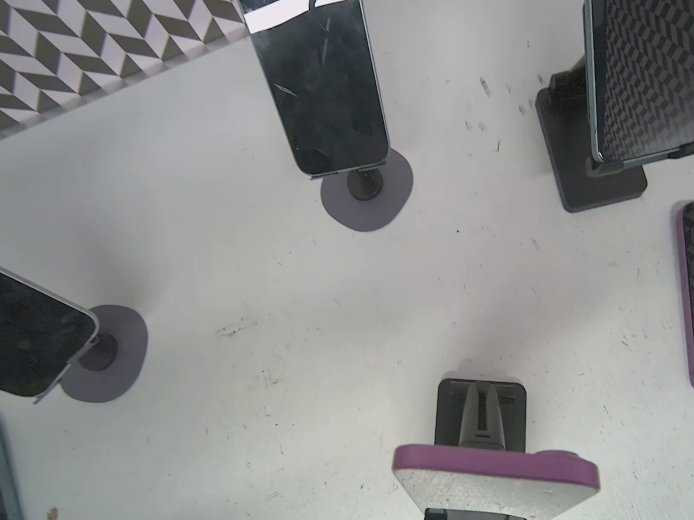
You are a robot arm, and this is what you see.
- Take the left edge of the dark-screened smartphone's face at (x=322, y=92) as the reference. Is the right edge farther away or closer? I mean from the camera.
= Closer
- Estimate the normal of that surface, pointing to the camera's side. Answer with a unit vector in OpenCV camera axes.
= (-0.11, 0.48, -0.87)
